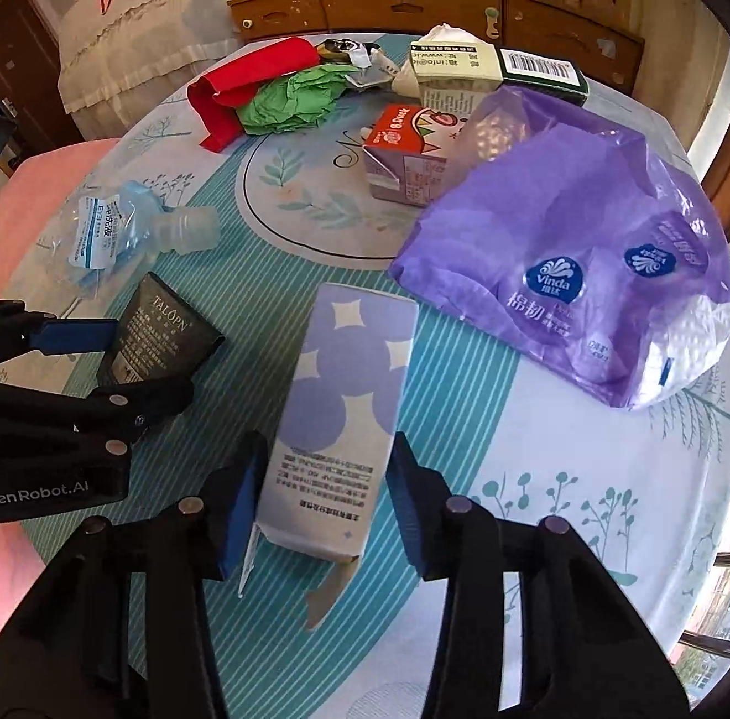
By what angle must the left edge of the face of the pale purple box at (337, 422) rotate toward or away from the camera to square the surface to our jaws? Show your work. Normal (right, down, forward): x=0.01, y=-0.29, z=-0.96
Line between the fingertips: x=0.99, y=0.00, z=0.12
Result: Turn it 6 deg toward the camera
